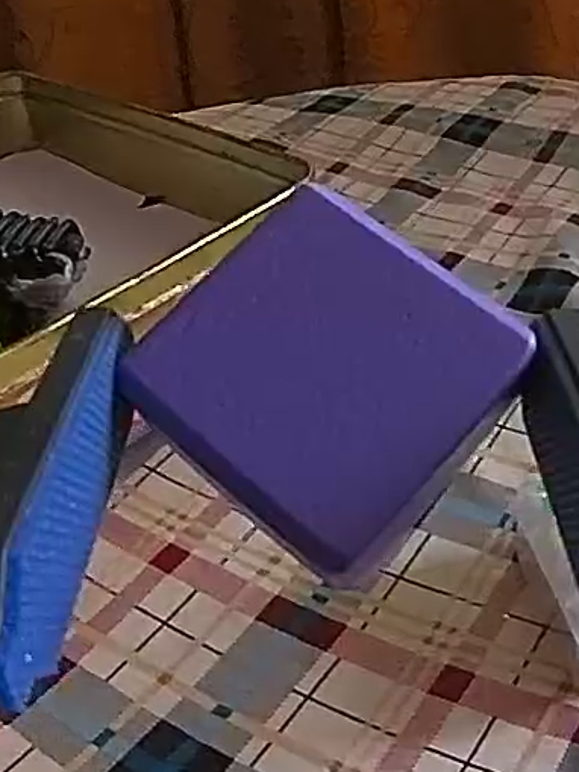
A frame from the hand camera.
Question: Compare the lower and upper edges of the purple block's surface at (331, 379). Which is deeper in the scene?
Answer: upper

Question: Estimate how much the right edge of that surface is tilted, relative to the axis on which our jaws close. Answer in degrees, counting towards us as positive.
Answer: 3

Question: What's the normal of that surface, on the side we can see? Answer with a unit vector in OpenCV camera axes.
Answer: (-0.09, -0.31, -0.95)

